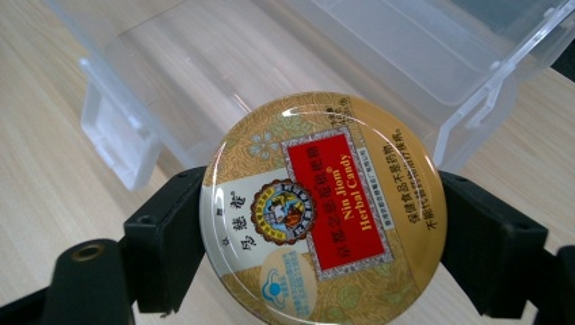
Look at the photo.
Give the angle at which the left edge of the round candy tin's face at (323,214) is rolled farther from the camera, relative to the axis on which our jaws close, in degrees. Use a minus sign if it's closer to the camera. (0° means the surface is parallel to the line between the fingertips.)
0
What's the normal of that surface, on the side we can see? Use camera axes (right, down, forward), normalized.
(0.01, -0.28, -0.96)
